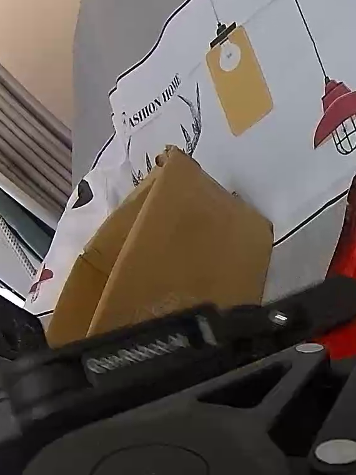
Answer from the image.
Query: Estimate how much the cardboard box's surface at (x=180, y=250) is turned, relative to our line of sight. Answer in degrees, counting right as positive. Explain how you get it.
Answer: Normal (right, down, forward): (0.50, -0.38, -0.78)
Result: 33
